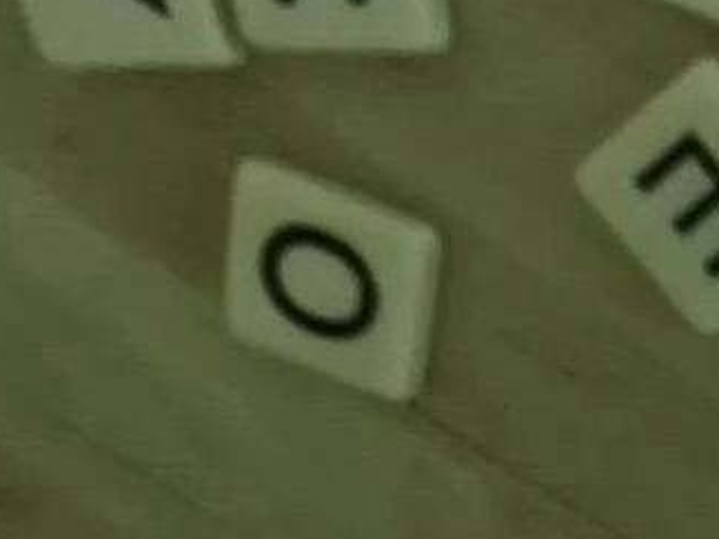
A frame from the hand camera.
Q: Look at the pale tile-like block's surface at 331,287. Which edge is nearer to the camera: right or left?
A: The right edge.
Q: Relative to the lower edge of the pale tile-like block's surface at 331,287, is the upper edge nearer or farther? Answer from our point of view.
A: Nearer.
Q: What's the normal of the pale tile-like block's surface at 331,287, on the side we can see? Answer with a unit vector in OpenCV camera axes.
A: x=-0.56, y=0.20, z=-0.81
